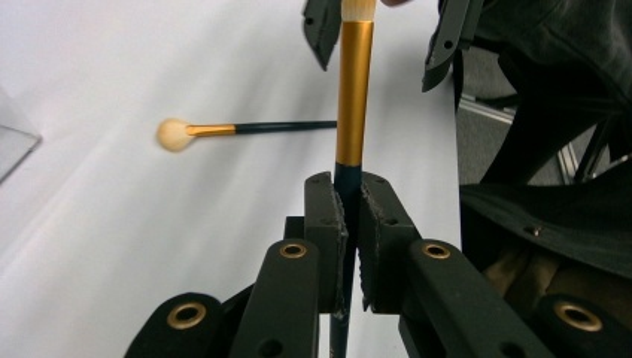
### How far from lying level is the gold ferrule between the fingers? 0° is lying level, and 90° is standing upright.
57°

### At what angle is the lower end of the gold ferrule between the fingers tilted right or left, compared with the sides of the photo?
3° left

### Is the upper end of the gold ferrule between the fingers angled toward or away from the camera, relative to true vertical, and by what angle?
28° away

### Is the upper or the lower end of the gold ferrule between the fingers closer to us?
upper

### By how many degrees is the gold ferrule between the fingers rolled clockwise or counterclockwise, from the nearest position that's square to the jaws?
1° clockwise

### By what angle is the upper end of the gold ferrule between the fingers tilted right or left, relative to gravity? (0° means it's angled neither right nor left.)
19° left

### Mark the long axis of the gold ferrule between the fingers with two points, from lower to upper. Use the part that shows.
<349, 166> and <357, 21>

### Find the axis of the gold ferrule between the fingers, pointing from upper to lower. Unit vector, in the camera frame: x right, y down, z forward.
[-0.01, 0.90, 0.44]

